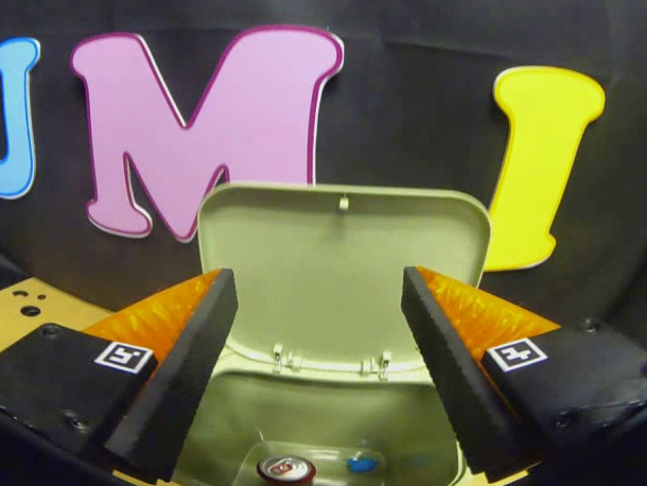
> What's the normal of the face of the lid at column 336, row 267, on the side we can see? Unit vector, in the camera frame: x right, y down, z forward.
(-0.13, 0.42, -0.90)
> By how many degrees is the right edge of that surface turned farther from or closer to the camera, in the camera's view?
6 deg closer.
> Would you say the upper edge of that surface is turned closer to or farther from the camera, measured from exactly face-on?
Closer.
